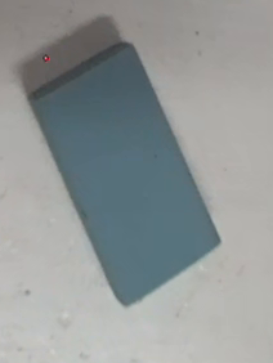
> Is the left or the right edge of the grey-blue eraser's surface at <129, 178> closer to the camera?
the left edge
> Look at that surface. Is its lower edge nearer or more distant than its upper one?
more distant
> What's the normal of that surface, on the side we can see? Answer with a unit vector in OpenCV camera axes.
(0.30, 0.22, -0.93)
